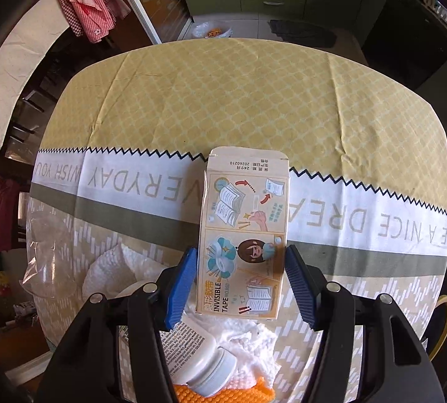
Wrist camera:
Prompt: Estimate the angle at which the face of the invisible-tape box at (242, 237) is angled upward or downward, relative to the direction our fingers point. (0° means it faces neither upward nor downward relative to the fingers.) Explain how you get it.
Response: Normal (right, down, forward): x=-0.12, y=-0.11, z=-0.99
Fingers: x=0.07, y=-0.24, z=0.97
Result: up by 20 degrees

